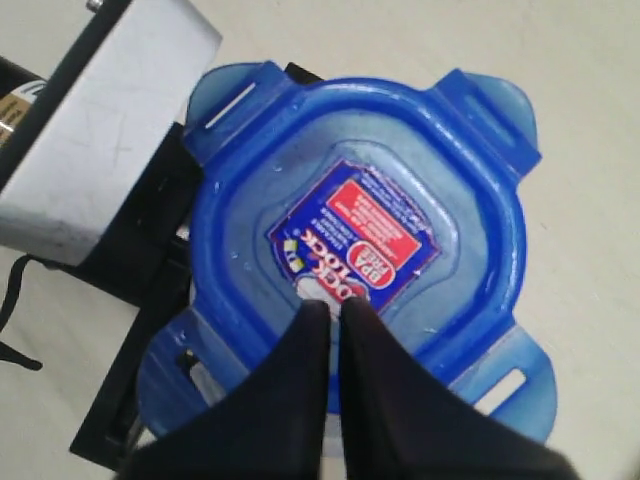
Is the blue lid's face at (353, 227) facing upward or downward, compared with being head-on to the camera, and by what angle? Upward by 10 degrees
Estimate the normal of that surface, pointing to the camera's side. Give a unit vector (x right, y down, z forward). x=-0.02, y=-0.14, z=-0.99
